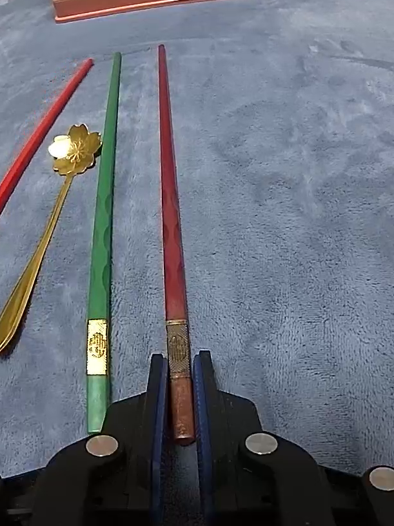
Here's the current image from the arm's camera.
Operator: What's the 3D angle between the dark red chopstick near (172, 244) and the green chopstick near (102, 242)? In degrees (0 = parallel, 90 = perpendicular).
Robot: 1 degree
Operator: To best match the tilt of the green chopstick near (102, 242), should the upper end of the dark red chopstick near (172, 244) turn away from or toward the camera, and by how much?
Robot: 0 degrees
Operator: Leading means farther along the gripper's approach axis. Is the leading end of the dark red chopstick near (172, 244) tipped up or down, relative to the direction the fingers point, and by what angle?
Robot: Up by 41 degrees
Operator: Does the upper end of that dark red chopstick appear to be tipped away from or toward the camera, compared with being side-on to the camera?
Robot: Away from the camera
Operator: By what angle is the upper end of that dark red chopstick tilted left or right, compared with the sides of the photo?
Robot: Left by 3 degrees
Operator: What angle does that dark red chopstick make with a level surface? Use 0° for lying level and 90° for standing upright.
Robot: 1 degree
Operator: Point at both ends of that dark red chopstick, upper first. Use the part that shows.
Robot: (161, 45) and (184, 445)
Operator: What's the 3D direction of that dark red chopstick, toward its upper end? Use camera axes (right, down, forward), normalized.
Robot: x=-0.08, y=-0.82, z=0.57
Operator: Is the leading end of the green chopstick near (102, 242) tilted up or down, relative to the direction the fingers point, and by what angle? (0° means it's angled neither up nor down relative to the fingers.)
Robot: Up by 41 degrees
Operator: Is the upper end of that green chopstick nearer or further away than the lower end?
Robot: Further away
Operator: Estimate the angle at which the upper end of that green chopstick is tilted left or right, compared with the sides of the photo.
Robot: Right by 3 degrees
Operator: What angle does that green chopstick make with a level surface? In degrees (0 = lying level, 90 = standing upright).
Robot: 1 degree
